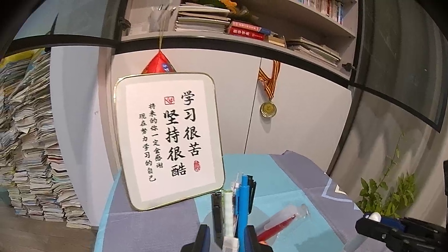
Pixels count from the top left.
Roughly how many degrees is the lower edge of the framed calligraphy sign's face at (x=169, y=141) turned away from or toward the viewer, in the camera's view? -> 4 degrees toward the viewer.
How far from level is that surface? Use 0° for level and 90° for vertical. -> 64 degrees.
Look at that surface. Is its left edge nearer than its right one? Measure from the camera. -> Yes.
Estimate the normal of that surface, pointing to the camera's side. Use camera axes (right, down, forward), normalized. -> x=0.50, y=-0.12, z=-0.86
